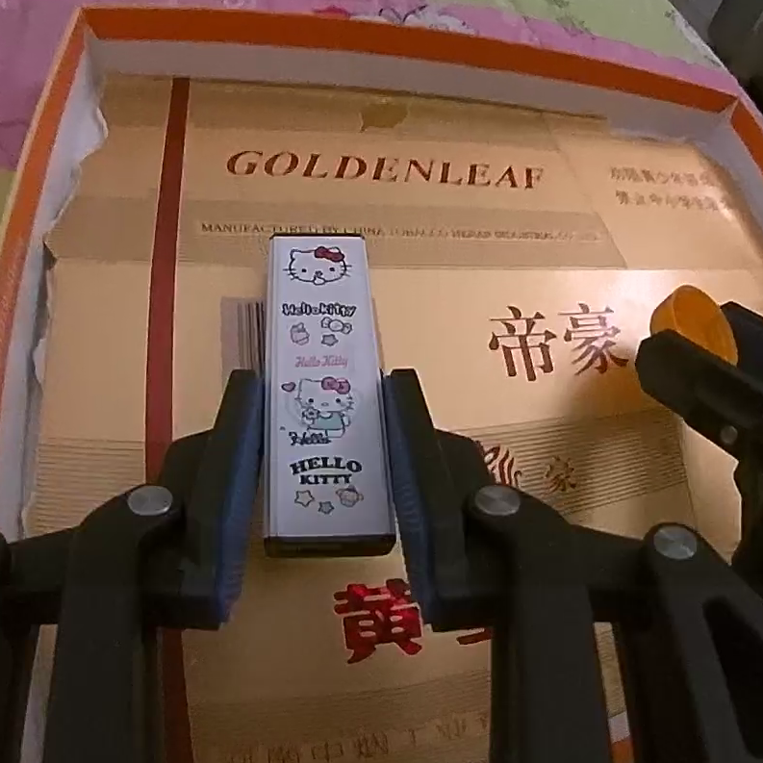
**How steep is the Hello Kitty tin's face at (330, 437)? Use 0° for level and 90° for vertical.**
6°

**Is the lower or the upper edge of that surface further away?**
the upper edge

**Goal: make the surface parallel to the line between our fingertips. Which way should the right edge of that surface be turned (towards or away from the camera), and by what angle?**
turn it 3° towards the camera

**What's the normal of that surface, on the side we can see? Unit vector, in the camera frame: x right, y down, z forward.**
(0.14, -0.44, -0.89)

